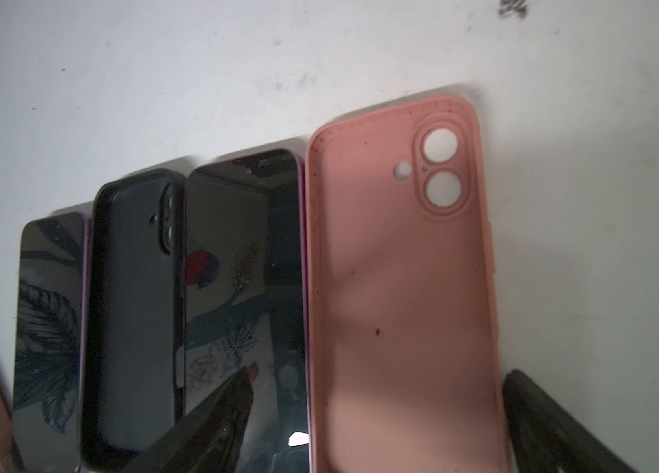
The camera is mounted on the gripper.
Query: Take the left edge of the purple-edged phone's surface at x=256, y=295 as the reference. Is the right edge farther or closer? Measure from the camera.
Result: closer
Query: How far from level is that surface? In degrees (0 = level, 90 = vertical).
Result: 1 deg
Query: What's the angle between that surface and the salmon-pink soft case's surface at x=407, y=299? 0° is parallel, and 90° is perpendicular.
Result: 1 deg
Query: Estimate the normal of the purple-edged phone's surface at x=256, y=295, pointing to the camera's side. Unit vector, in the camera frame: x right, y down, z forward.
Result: x=-0.43, y=-0.08, z=-0.90
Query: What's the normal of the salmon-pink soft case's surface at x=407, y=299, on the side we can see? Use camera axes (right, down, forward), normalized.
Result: x=-0.44, y=-0.08, z=-0.90
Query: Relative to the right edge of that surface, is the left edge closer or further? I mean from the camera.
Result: further
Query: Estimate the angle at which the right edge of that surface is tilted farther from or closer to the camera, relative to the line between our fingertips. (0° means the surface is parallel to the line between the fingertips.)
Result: closer by 16 deg
